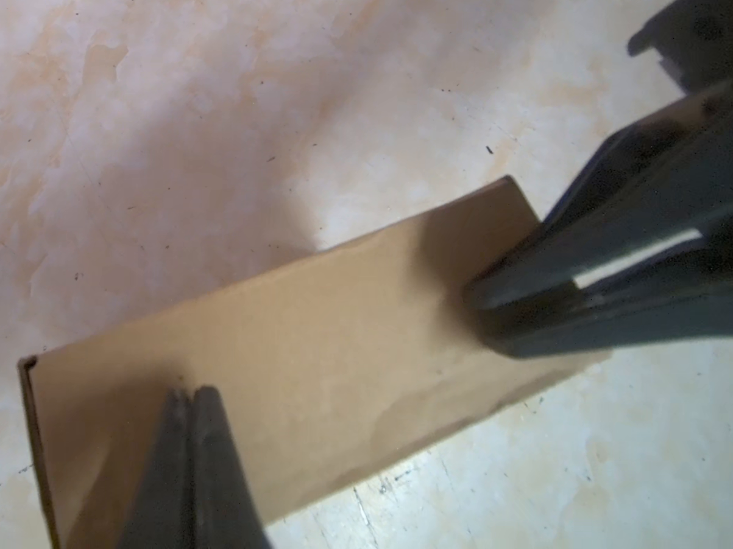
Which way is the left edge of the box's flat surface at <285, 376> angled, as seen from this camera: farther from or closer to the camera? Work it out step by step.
Normal (right, down, forward): [0.45, -0.17, -0.88]
Result: Closer

